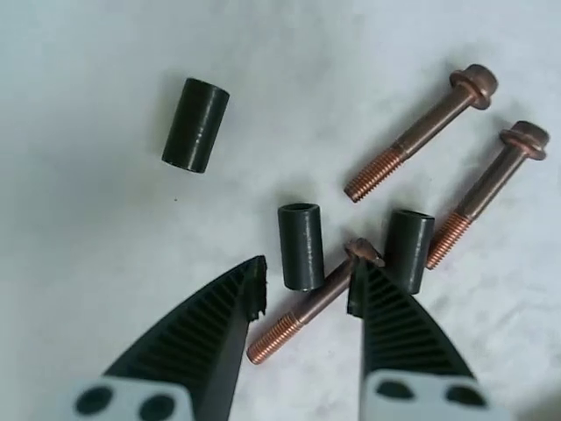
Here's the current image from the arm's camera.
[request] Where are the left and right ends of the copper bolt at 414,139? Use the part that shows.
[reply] 349,197 and 490,71
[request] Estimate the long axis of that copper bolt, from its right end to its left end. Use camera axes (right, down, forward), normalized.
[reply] [-0.73, 0.67, 0.13]
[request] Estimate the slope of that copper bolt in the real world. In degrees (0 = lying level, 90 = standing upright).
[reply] 5°
